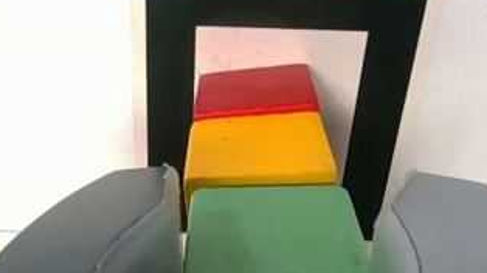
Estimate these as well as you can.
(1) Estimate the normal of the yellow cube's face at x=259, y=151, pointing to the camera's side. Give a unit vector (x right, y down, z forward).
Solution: [-0.04, -0.89, -0.44]
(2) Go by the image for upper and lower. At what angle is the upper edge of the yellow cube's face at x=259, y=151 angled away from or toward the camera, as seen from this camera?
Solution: 62° away.
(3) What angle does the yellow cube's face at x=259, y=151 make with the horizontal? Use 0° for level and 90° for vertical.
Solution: 87°.
